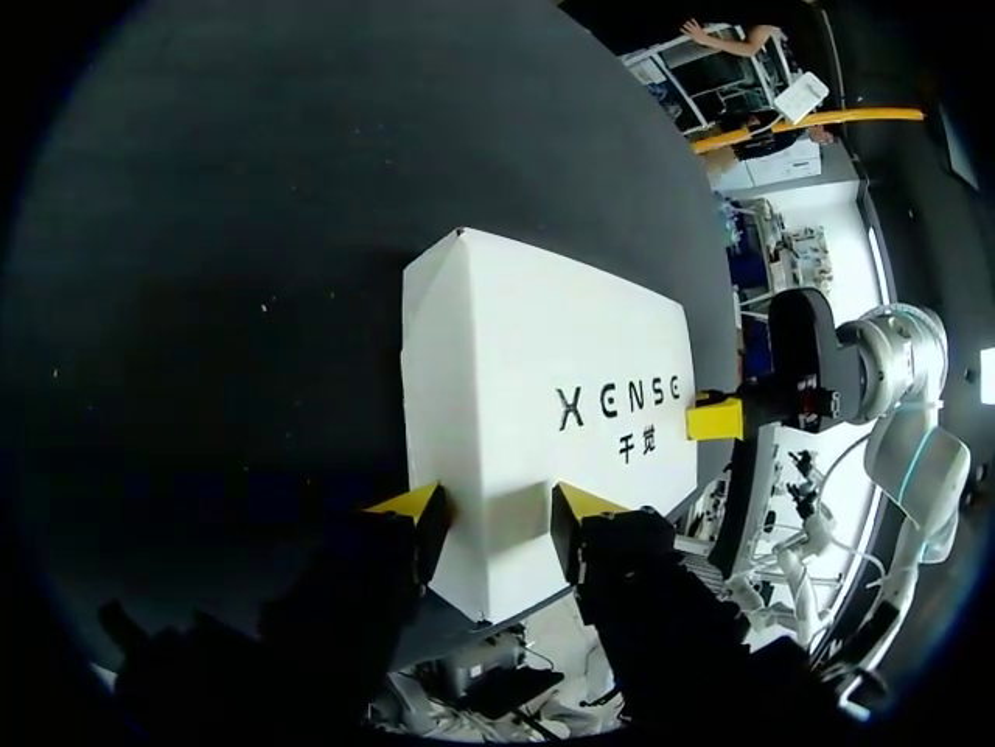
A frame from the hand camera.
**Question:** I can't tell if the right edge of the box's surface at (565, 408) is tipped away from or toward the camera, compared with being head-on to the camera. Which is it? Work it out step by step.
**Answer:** Normal (right, down, forward): x=0.62, y=-0.06, z=-0.79
Result: Away

